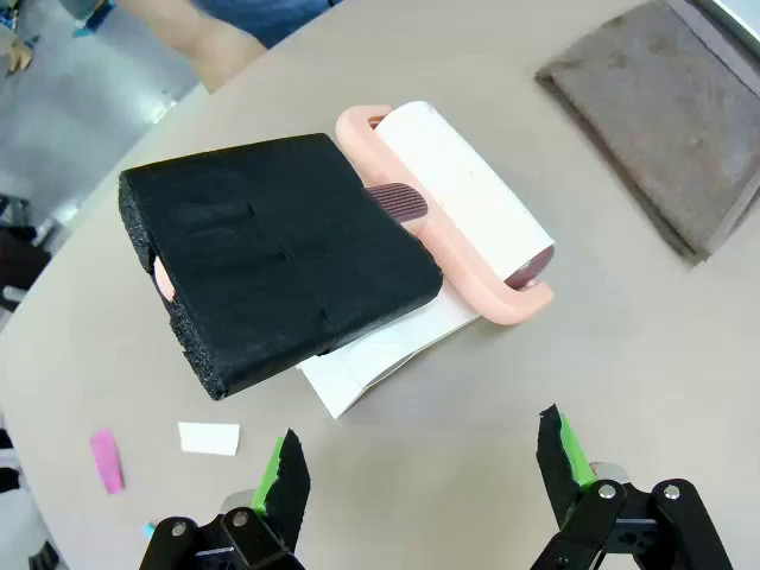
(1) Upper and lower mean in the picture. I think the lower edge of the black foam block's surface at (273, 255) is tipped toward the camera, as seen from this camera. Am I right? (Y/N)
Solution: Y
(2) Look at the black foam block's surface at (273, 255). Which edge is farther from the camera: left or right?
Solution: right
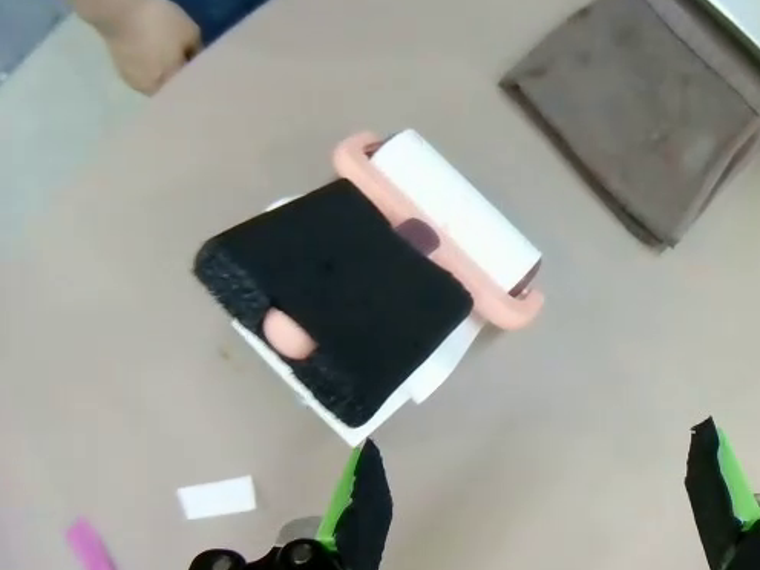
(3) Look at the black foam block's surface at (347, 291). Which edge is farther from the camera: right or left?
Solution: right
